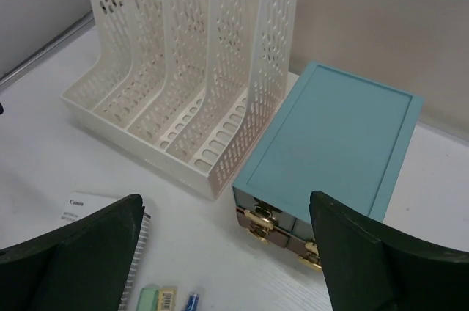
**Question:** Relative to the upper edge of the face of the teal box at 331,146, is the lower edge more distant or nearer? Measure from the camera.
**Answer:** nearer

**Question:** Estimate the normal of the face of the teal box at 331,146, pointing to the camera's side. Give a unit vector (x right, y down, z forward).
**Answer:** x=-0.07, y=-0.51, z=-0.86

